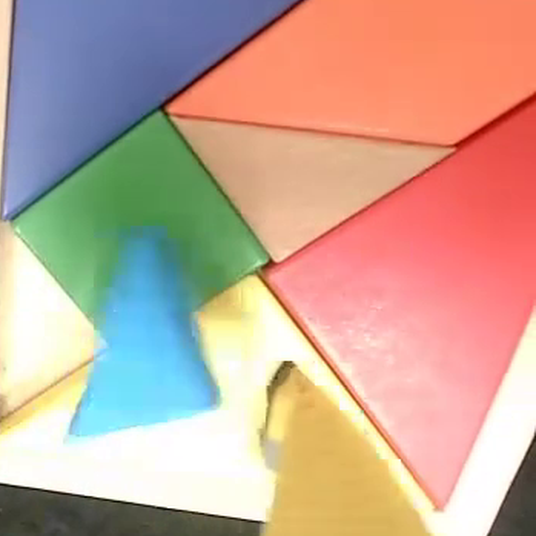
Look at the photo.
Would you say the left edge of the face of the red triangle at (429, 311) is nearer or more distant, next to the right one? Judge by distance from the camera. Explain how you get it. Normal (right, down, forward): [0.19, 0.39, -0.90]
Result: nearer
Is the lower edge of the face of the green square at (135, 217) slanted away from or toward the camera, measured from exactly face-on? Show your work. Normal (right, down, forward): [0.18, 0.40, -0.90]
Result: away from the camera
